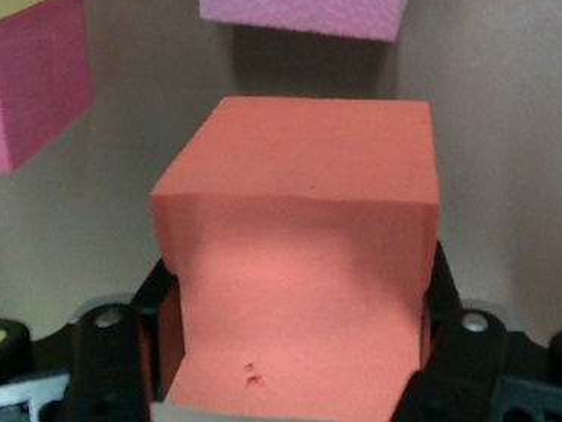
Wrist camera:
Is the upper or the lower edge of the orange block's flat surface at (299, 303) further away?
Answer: Lower
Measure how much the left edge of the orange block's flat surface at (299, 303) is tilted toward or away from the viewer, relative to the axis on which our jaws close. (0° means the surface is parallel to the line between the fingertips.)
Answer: Away by 5 degrees
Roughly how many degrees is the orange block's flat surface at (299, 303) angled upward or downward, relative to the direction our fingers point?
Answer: Down by 13 degrees
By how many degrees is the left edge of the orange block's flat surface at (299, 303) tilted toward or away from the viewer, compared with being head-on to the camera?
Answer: Away by 11 degrees
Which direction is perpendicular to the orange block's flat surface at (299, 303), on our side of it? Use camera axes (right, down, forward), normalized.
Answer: (-0.18, 0.52, -0.83)
